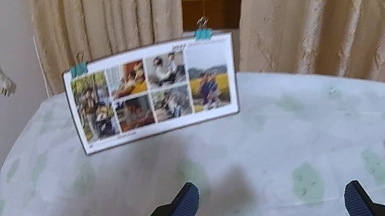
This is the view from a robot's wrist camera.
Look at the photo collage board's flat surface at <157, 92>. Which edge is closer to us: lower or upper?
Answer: The upper edge
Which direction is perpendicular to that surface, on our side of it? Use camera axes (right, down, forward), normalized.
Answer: x=0.17, y=0.25, z=-0.95
